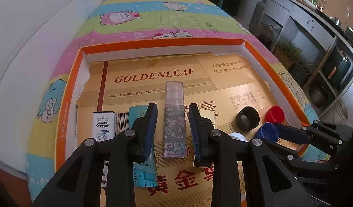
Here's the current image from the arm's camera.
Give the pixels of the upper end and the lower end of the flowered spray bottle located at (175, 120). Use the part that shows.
(174, 81) and (176, 158)

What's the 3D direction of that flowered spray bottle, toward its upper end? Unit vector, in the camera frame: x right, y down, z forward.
(-0.03, -0.89, 0.46)

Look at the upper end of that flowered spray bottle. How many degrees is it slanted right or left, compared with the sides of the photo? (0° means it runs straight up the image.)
2 deg left.

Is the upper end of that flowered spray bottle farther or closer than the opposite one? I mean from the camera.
Farther.

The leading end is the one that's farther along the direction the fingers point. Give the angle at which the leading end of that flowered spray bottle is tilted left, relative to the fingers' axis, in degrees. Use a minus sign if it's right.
1

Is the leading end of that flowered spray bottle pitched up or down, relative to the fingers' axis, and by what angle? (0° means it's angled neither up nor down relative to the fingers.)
34 deg up.

